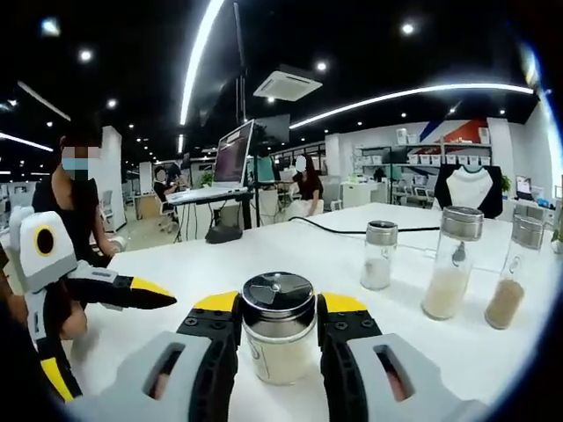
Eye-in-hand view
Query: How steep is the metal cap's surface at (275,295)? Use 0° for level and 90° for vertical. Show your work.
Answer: Normal (right, down, forward): (-0.02, -0.96, -0.26)
Up: (-0.04, -0.98, -0.18)
Result: 5°
